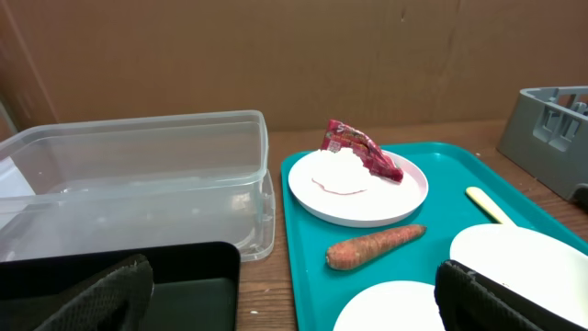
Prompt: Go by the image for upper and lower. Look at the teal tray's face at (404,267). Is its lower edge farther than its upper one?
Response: No.

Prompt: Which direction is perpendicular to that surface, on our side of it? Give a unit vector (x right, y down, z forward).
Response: (-0.05, -0.87, -0.50)

